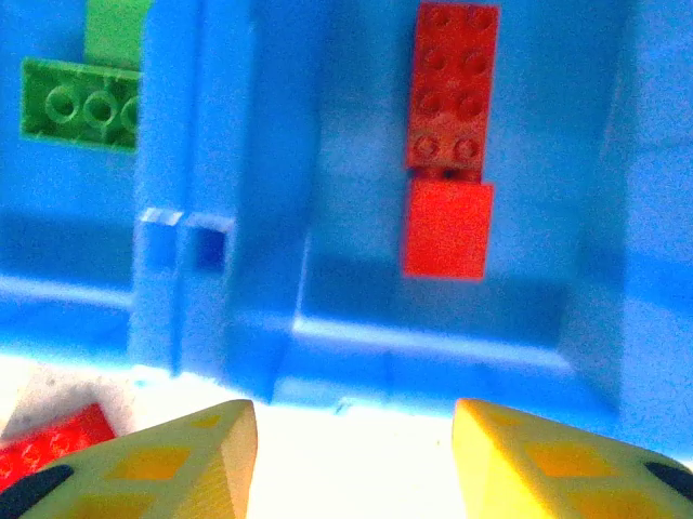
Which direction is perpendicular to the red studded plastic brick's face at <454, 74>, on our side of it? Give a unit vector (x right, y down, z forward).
[-0.05, 0.13, -0.99]

